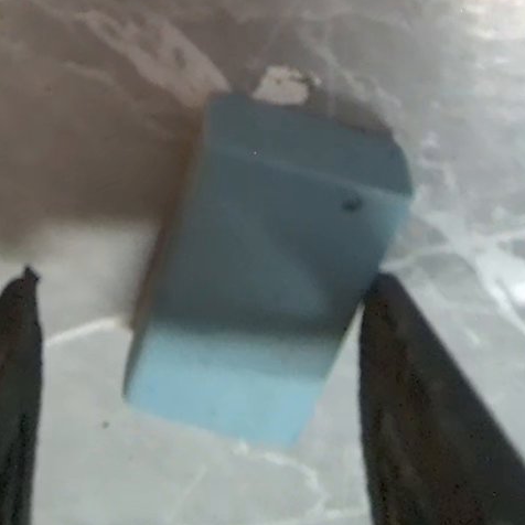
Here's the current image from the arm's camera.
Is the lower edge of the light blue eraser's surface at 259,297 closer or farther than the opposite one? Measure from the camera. Farther.
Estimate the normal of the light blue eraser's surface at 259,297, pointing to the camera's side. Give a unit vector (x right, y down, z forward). (-0.01, 0.73, -0.68)
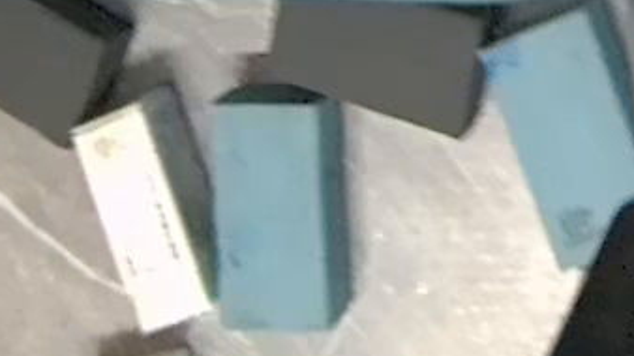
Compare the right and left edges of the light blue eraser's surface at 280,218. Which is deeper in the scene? Left.
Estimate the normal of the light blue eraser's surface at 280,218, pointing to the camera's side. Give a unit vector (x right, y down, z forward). (-0.48, 0.38, -0.79)
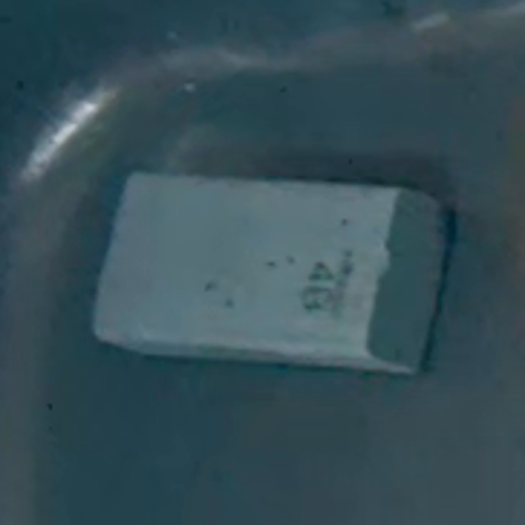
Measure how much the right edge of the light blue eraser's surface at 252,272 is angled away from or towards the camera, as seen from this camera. 50 deg towards.
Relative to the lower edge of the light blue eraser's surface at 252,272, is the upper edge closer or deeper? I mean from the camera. Deeper.
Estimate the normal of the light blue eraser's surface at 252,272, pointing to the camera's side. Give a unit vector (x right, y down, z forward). (-0.74, -0.25, -0.62)
